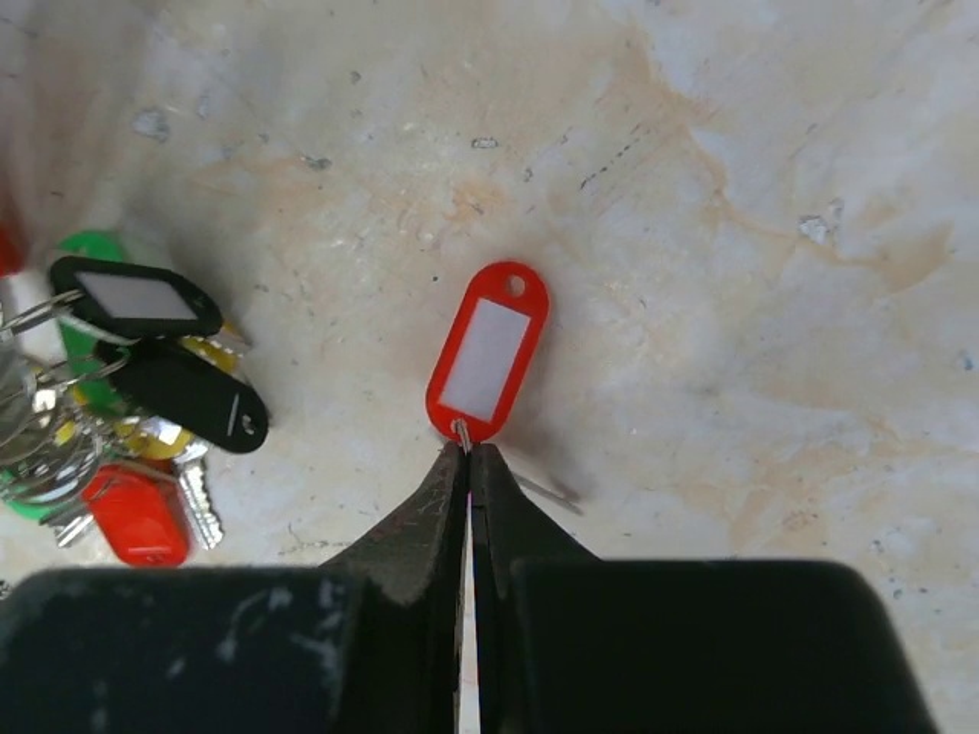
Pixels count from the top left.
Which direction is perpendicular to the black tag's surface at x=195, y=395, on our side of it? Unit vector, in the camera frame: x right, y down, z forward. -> [0.87, -0.24, -0.43]
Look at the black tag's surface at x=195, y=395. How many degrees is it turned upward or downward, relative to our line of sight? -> upward by 16°
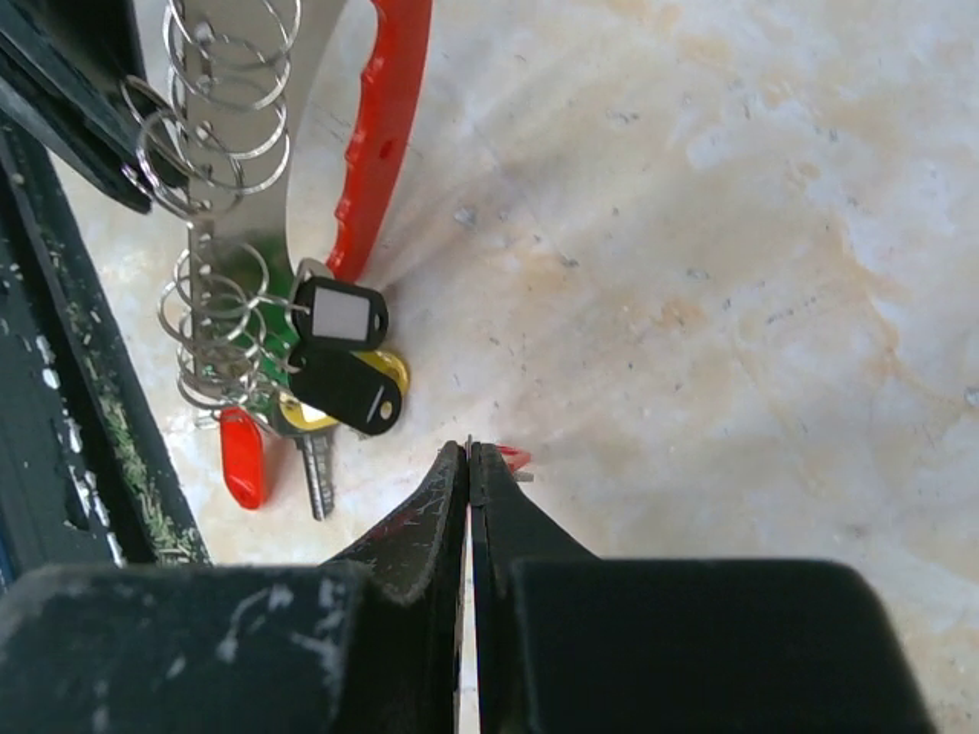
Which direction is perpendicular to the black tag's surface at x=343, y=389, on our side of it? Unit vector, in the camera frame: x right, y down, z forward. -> [0.68, 0.25, -0.69]
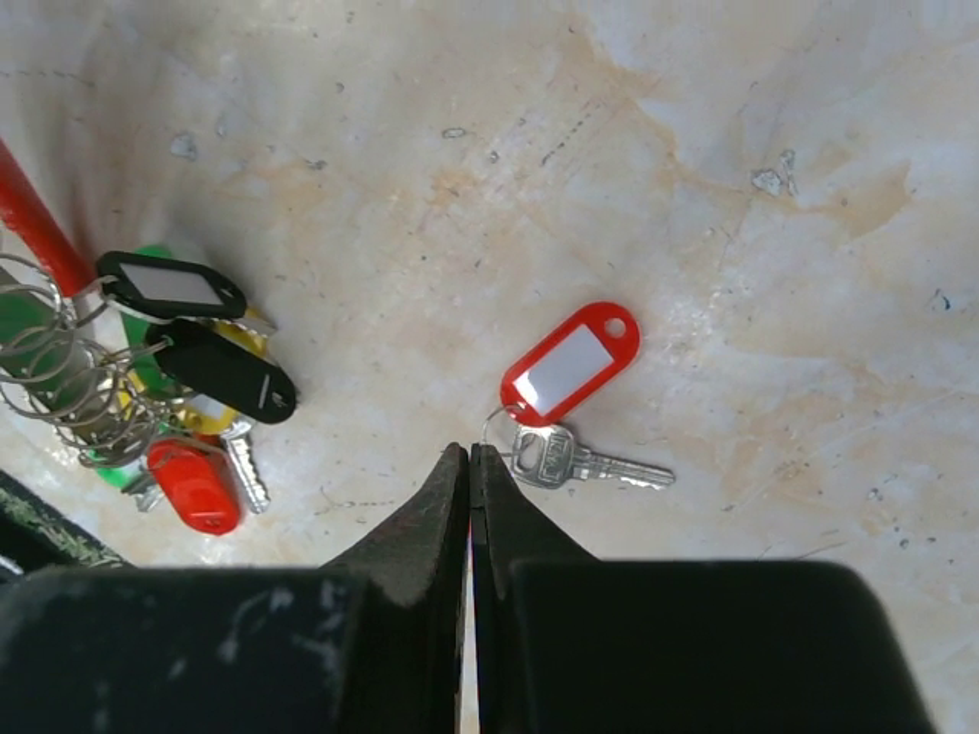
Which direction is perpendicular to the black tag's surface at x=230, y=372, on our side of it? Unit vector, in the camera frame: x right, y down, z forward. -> [0.77, -0.20, -0.60]
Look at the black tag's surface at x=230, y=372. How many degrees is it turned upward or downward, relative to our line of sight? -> upward by 13°
